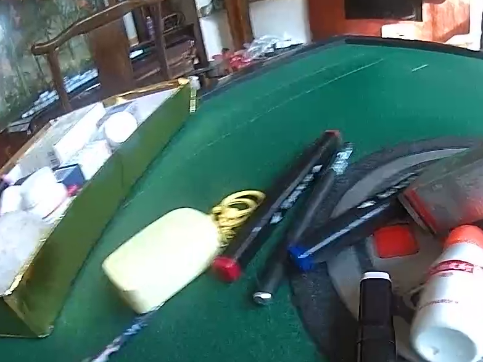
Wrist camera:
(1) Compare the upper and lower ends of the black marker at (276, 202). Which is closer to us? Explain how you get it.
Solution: Ends: upper (337, 131); lower (220, 278)
Axis, lower to upper (right, down, forward): x=0.51, y=-0.55, z=0.66
Result: Lower
